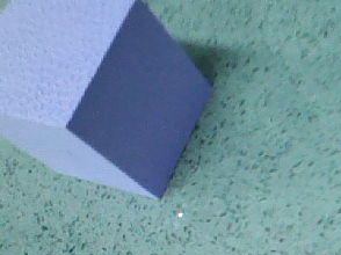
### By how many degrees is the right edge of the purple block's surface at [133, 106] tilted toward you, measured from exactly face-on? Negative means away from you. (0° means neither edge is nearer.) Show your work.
Normal (right, down, forward): (0.77, 0.16, -0.62)
Result: -48

